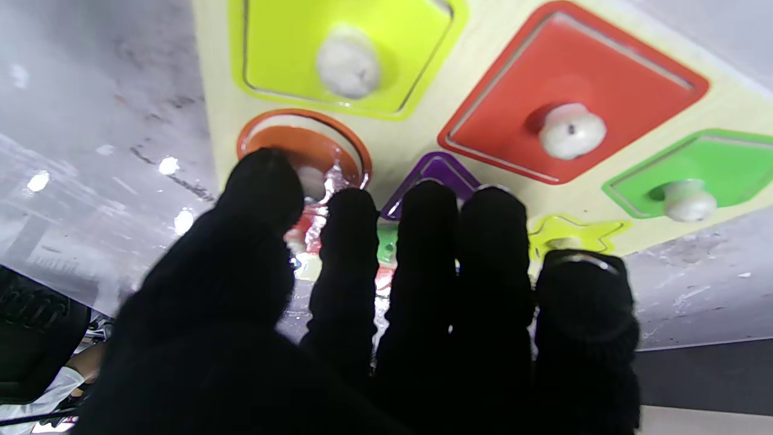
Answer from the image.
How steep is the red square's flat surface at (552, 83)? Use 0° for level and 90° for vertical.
3°

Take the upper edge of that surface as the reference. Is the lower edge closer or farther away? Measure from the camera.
farther away

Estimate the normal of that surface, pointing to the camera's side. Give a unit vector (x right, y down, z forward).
[-0.07, 0.85, -0.51]

